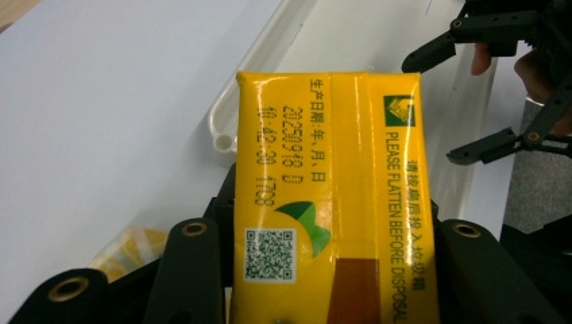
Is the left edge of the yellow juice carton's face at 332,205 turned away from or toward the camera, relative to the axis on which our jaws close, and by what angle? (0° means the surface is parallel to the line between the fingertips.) 0 degrees
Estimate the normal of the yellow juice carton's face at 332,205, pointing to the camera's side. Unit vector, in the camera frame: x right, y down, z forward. [0.00, -0.17, -0.99]
